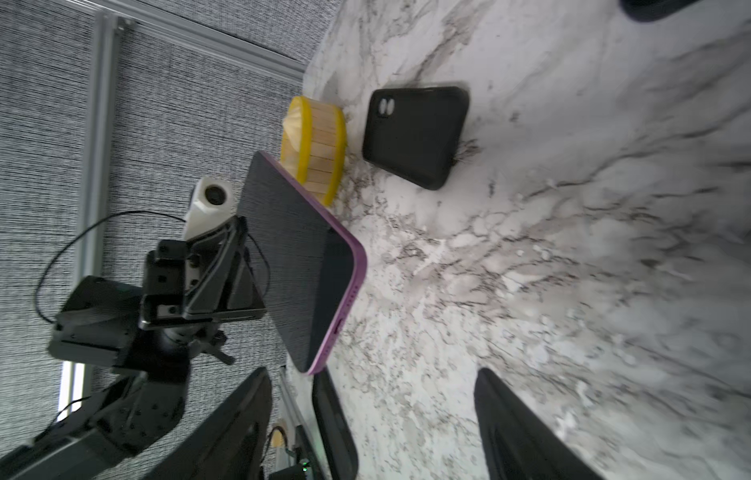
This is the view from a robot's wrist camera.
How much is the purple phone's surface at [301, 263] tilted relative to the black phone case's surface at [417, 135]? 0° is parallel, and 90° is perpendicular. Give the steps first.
Normal (right, down, forward): [-0.73, -0.03, -0.68]
Other normal: [-0.87, -0.05, -0.49]
Result: 14°.
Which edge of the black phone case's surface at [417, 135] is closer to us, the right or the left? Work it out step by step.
Normal (right, down, forward): [-0.87, -0.05, -0.49]
Result: The right edge.
